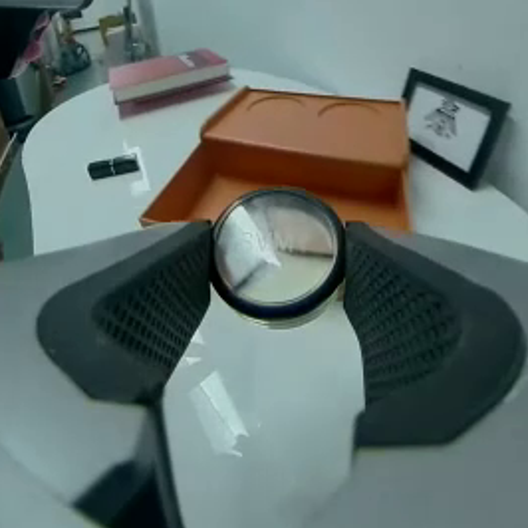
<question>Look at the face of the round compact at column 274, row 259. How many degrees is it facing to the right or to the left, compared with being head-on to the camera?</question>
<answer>to the left by 7°</answer>
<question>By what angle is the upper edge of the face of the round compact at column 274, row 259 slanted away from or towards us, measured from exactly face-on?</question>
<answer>away from us by 9°</answer>
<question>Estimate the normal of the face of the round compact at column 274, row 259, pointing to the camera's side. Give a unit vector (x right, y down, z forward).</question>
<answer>[-0.15, -0.14, -0.98]</answer>
